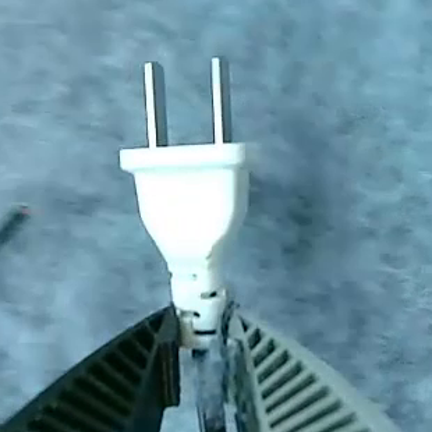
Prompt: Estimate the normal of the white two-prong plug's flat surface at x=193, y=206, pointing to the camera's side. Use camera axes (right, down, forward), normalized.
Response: [-0.15, 0.37, -0.92]

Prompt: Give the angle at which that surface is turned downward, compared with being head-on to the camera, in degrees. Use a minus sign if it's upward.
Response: 21

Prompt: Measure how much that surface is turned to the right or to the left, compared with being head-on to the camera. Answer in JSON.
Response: {"direction": "left", "degrees": 11}

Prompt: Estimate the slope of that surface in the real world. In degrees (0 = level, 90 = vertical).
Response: 7 deg

